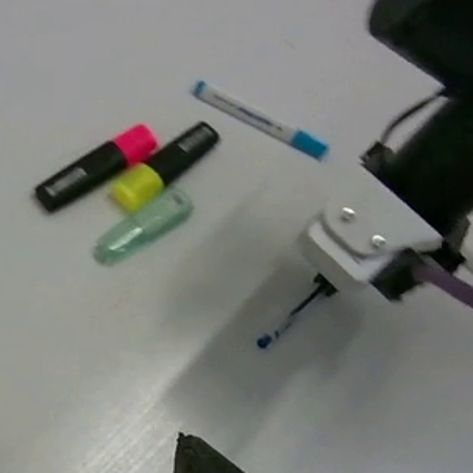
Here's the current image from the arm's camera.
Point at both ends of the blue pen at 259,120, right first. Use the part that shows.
326,154 and 193,87

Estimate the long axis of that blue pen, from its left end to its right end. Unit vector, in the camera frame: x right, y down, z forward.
(0.88, 0.47, 0.02)

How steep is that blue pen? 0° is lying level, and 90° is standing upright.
1 degree.

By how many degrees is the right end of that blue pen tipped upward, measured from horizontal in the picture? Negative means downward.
-27

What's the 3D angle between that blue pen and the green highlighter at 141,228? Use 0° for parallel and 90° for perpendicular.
67 degrees.

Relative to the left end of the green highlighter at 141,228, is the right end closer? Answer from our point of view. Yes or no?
No.

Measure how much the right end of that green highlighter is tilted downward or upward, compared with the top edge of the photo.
Up by 34 degrees.

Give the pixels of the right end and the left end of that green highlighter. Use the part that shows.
188,196 and 96,259

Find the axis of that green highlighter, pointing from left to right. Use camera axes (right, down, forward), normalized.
(0.71, -0.50, 0.49)

